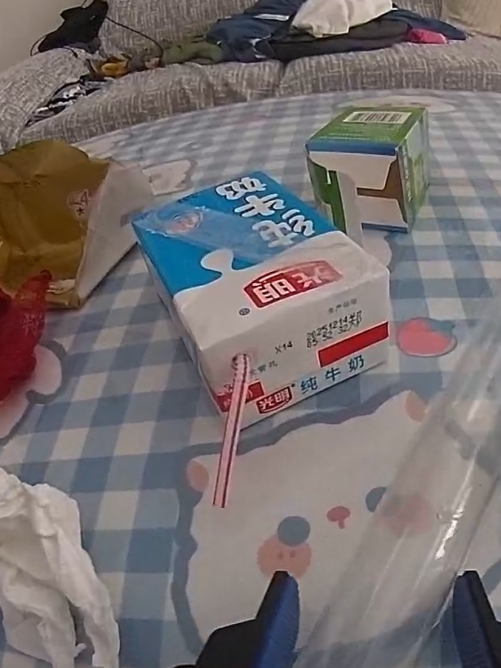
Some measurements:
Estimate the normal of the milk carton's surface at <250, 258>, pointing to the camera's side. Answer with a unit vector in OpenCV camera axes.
(-0.19, -0.74, -0.65)
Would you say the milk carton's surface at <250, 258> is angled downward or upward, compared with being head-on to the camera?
upward
